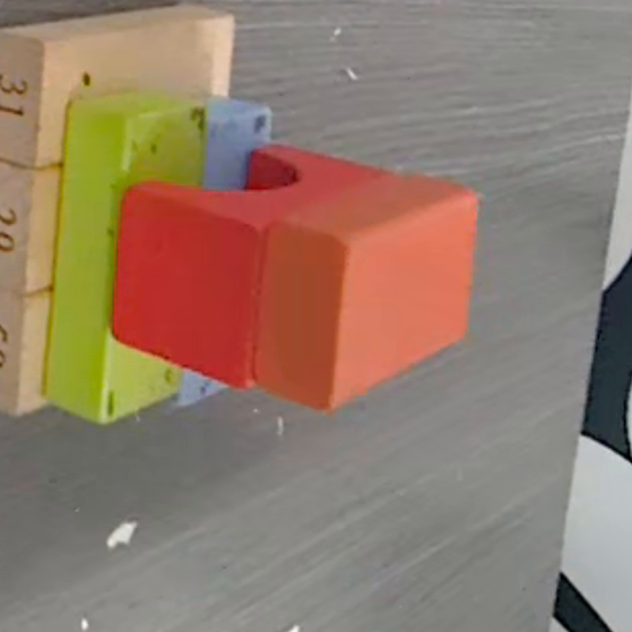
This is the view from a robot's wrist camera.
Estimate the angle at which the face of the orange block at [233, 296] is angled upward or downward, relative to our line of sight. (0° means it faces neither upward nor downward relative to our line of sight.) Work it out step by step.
Normal (right, down, forward): [-0.46, 0.20, -0.87]
Result: 13 degrees downward
